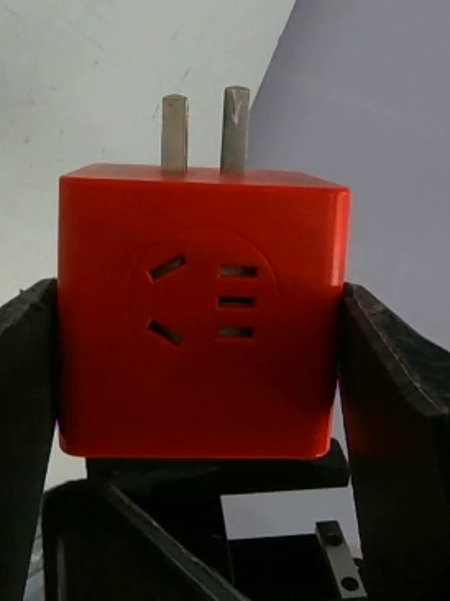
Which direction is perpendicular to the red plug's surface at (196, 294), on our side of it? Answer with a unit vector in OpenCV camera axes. (0.09, 0.28, -0.96)
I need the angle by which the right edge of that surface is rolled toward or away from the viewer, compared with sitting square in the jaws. 6 degrees away
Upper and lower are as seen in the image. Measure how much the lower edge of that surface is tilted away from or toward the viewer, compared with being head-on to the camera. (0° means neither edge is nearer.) 16 degrees away
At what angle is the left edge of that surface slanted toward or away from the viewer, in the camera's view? 3 degrees toward
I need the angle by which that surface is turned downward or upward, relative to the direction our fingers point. 41 degrees up
